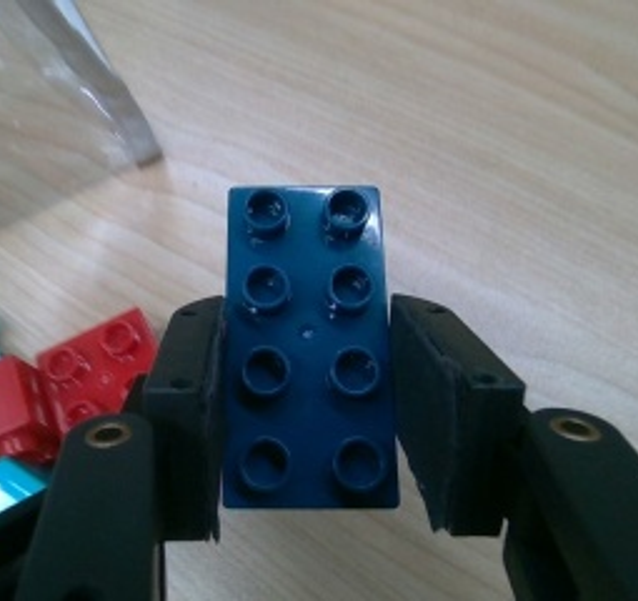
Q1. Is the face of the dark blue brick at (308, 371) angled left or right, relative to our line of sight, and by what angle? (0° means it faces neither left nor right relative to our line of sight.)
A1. Right by 3 degrees

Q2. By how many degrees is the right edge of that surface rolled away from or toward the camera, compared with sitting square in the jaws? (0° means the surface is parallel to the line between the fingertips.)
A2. Toward by 3 degrees

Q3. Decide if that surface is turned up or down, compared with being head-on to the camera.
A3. Up

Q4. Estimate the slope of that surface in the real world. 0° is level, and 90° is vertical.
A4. 6 degrees

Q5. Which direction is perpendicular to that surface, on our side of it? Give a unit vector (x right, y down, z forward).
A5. [0.06, -0.29, -0.95]

